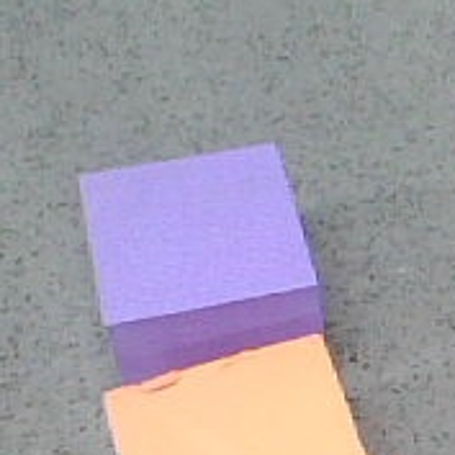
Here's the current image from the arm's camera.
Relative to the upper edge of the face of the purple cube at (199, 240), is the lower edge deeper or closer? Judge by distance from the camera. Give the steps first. Normal (right, down, forward): [-0.11, -0.68, -0.72]
Result: closer
